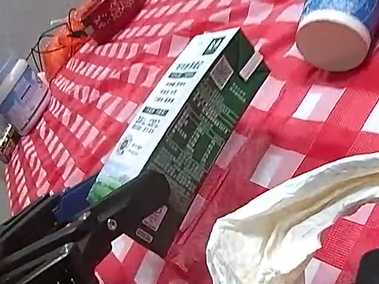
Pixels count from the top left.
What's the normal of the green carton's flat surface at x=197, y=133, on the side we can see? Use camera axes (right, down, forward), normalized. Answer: x=0.48, y=0.08, z=-0.87
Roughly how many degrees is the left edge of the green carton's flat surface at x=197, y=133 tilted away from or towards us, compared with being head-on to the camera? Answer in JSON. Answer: {"direction": "towards", "degrees": 30}
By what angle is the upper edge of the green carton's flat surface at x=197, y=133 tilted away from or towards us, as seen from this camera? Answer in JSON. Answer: {"direction": "towards", "degrees": 4}
